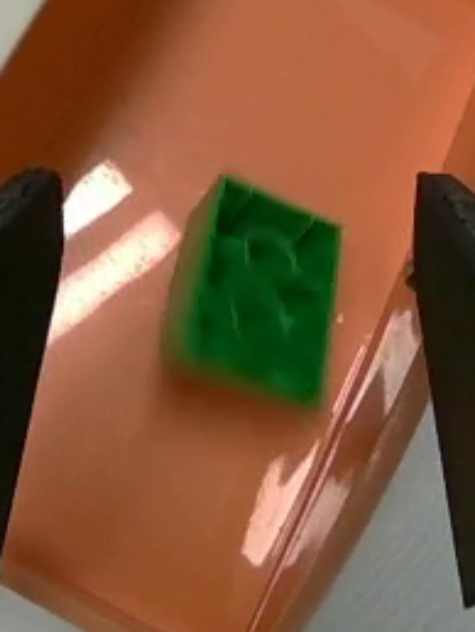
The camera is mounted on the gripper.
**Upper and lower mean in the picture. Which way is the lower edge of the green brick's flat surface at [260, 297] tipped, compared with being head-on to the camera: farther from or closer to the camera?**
Closer to the camera

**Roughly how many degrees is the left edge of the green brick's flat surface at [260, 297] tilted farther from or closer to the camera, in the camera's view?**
8° closer to the camera

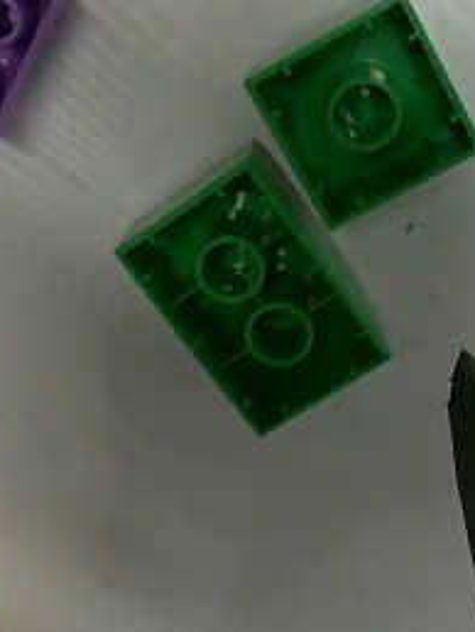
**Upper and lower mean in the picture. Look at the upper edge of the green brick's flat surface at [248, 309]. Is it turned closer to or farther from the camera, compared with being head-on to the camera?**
Closer to the camera

